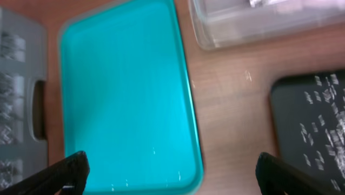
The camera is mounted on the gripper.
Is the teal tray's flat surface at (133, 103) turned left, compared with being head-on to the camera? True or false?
true

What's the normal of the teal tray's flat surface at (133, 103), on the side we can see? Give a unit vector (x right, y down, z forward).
x=-0.29, y=-0.12, z=-0.95

